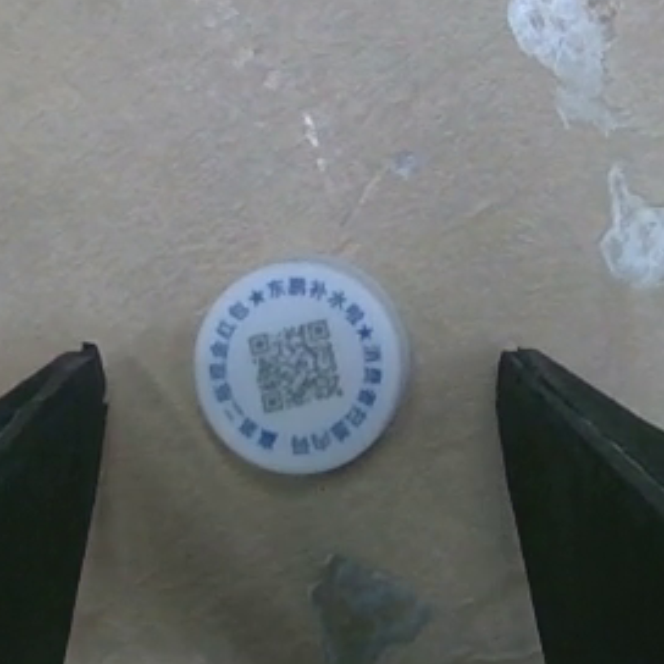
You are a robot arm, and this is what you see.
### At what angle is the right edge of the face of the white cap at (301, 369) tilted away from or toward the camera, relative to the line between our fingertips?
6° toward the camera

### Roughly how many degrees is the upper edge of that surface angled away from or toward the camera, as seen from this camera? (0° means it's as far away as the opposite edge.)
6° toward the camera

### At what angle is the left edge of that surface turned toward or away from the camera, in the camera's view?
6° away from the camera

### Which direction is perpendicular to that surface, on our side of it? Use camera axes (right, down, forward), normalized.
[-0.08, 0.07, -0.99]

